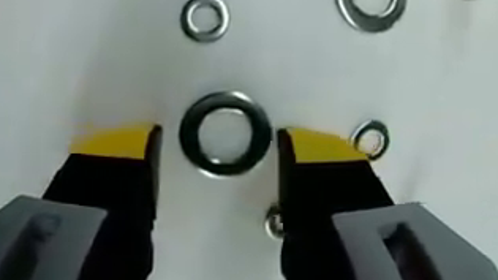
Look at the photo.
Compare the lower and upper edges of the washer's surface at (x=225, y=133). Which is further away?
Lower.
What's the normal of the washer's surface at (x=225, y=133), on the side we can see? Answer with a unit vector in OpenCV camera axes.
(0.11, 0.22, -0.97)
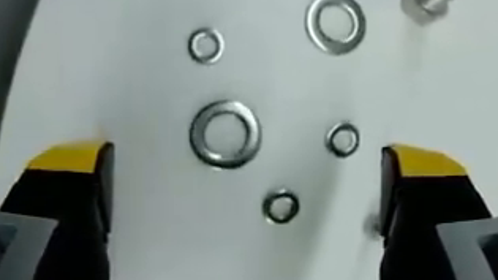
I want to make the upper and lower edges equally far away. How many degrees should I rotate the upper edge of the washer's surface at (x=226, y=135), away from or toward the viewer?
Turn it away from the viewer by 2 degrees.
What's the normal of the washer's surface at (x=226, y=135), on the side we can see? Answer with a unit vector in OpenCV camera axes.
(0.10, 0.04, -0.99)
